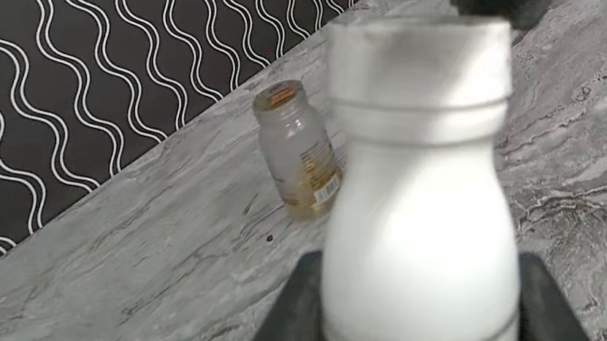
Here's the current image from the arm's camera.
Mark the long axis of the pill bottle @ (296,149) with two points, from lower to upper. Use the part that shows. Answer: (318,217) and (274,84)
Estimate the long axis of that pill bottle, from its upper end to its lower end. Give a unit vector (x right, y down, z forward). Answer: x=0.34, y=0.85, z=0.42
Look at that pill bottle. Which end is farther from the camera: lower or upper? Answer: Lower
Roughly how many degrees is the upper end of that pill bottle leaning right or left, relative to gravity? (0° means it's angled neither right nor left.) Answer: 3° right
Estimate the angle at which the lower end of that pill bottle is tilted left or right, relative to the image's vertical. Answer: 18° right
